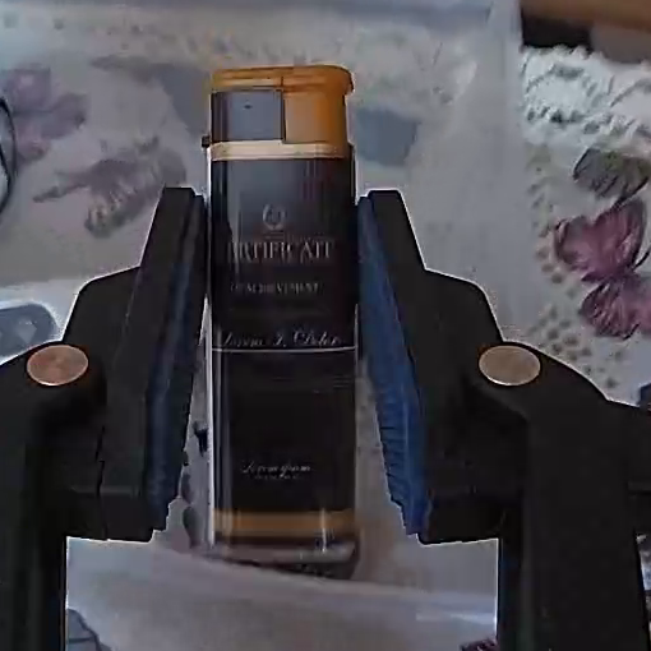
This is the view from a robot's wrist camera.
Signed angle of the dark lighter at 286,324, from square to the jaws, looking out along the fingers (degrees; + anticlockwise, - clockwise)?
1

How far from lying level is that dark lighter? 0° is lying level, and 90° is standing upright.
30°.

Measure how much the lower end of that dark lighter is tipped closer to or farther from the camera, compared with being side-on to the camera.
Farther from the camera by 3°.

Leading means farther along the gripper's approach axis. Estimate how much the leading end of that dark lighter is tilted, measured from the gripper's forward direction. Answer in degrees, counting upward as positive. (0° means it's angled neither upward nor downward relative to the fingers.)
56

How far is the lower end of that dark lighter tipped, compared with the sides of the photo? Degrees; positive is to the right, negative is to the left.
1

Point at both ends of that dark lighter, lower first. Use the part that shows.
289,579 and 282,65

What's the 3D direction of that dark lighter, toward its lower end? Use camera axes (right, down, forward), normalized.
(0.02, 1.00, 0.05)

